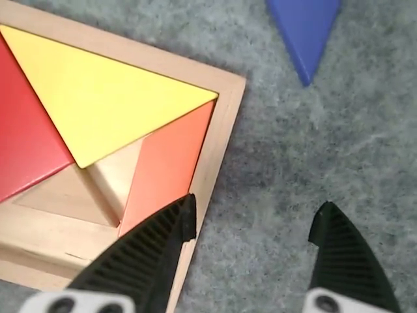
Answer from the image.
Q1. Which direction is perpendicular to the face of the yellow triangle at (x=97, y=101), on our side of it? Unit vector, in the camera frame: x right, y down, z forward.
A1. [0.01, 0.14, -0.99]

